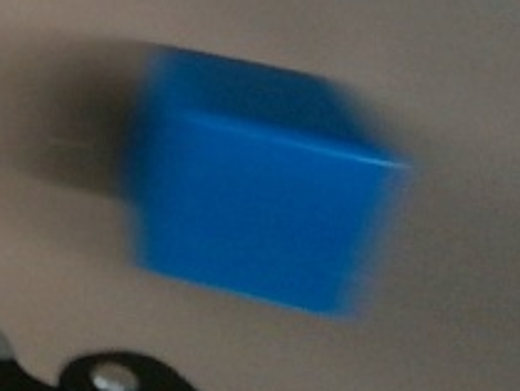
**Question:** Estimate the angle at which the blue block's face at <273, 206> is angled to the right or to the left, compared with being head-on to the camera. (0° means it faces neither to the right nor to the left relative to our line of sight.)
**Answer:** 11 degrees to the right.

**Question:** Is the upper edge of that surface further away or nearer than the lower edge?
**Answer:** Nearer.

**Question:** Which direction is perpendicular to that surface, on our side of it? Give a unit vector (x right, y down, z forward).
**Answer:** x=0.17, y=0.46, z=-0.87

